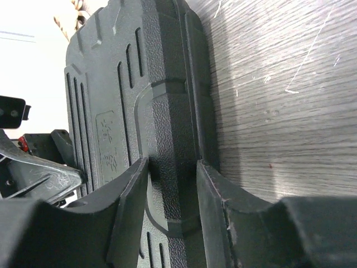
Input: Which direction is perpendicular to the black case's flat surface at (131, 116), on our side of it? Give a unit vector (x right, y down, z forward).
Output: (-0.72, 0.07, -0.69)
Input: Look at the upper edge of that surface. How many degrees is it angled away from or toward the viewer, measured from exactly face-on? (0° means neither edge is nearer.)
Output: toward by 3 deg
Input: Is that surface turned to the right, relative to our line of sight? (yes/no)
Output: no
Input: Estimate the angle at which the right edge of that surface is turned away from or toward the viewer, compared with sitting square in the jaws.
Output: toward by 47 deg
